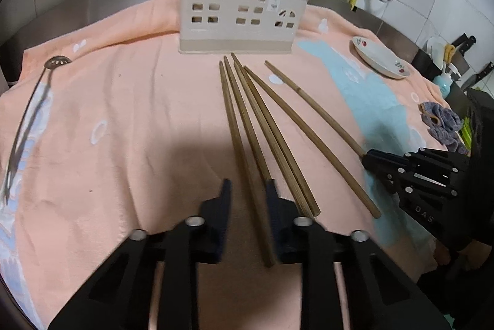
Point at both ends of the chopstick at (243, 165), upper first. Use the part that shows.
(218, 61) and (270, 267)
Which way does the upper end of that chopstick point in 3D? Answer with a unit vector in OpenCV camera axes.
x=-0.22, y=-0.87, z=0.44
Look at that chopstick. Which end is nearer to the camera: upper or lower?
the lower end
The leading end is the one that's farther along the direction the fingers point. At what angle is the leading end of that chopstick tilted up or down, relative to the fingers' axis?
39° up
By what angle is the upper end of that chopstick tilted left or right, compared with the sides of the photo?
14° left
